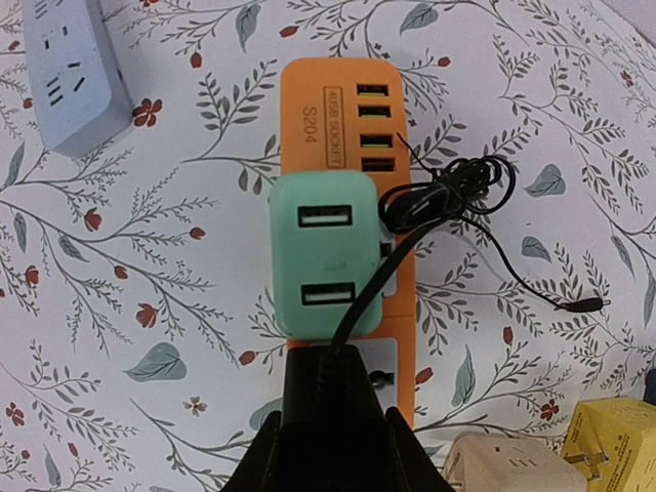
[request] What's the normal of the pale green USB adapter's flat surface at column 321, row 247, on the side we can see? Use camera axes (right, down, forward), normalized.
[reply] (0.13, 0.00, -0.99)
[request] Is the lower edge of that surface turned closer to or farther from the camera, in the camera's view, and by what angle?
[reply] 0 deg
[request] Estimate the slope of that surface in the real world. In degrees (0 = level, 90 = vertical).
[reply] 3 deg
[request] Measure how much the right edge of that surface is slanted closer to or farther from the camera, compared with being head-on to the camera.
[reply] 6 deg farther from the camera
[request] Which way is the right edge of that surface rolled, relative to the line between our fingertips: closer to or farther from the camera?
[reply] farther from the camera
